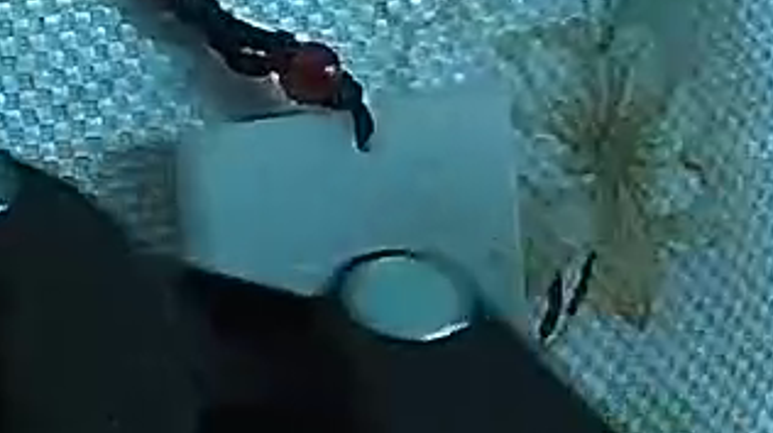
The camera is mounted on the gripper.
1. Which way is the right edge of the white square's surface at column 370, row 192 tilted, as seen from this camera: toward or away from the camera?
away
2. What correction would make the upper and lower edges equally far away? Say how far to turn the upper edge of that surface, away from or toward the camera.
turn it toward the camera by 7°
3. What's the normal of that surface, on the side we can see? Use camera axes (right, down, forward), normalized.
(0.48, -0.10, -0.87)
